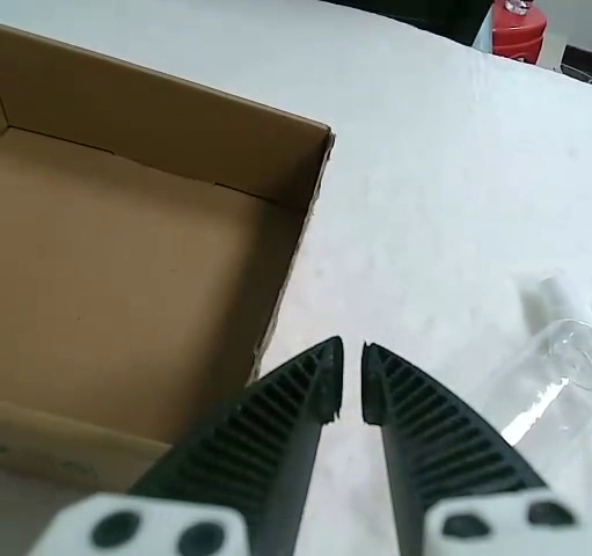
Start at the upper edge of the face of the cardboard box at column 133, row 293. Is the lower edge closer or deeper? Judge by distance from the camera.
closer
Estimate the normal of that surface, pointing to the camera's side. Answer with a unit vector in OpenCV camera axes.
x=0.12, y=-0.60, z=-0.79
